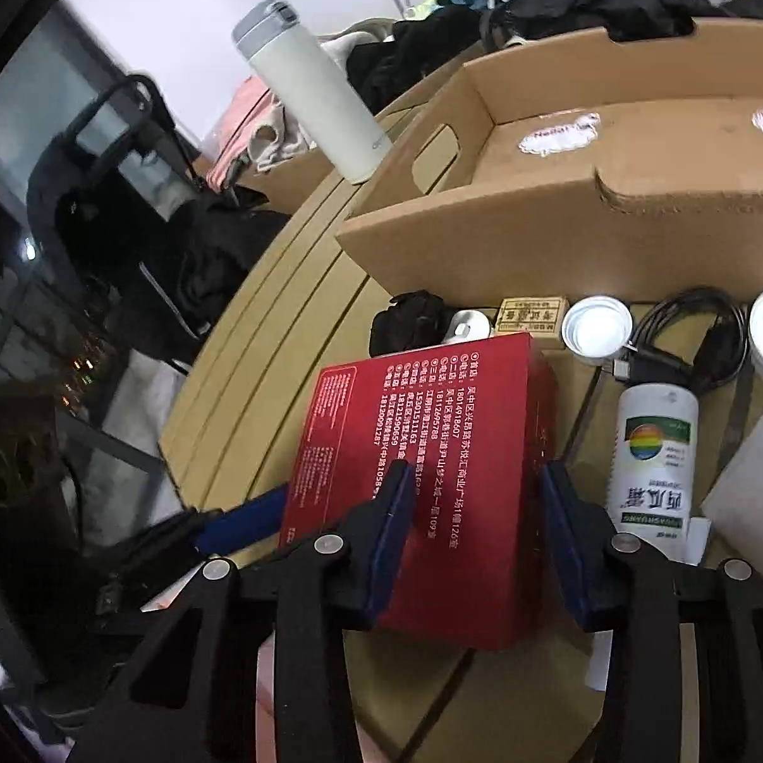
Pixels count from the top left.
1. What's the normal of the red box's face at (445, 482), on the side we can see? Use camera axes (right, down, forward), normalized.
[-0.58, -0.45, -0.67]
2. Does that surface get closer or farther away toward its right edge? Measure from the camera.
Closer
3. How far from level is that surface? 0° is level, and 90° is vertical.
2 degrees
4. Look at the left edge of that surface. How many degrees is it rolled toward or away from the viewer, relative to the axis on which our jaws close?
Away from the viewer by 24 degrees
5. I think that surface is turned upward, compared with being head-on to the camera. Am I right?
Yes
